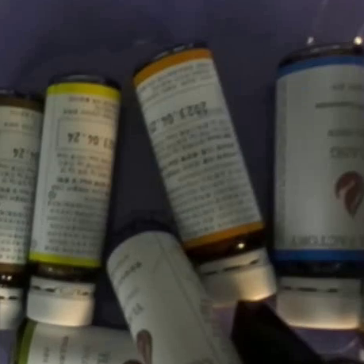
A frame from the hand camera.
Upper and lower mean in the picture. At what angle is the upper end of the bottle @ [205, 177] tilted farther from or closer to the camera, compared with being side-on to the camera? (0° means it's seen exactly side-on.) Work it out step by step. Ends: upper [167, 49]; lower [242, 303]
Axis, lower to upper (right, down, forward): x=-0.29, y=-0.95, z=0.09
Result: 5° farther from the camera
